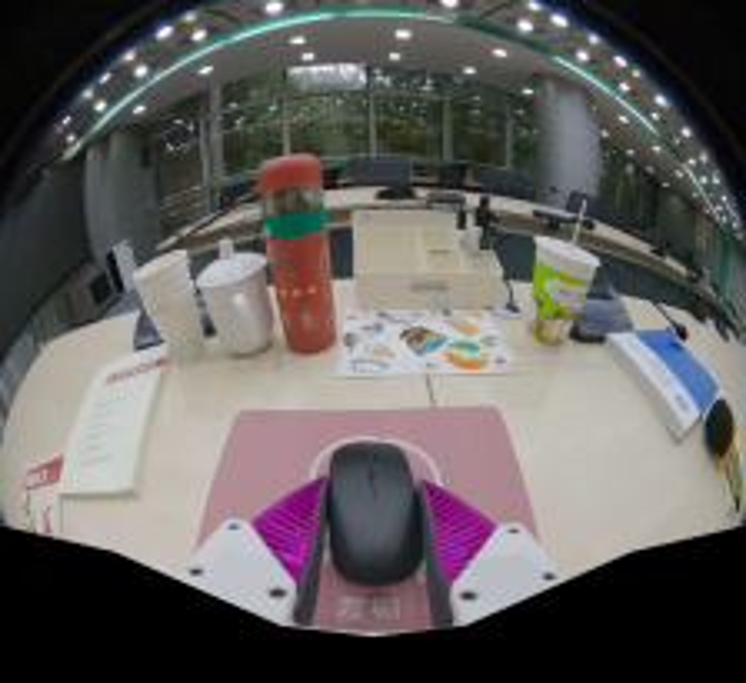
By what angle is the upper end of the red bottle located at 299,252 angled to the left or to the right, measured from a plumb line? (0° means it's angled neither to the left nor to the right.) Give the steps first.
Ends: upper 288,155; lower 315,351
Axis, lower to upper (right, down, forward): x=-0.05, y=-0.84, z=-0.54
Up: x=-0.03, y=-0.82, z=-0.58
Result: 0°.
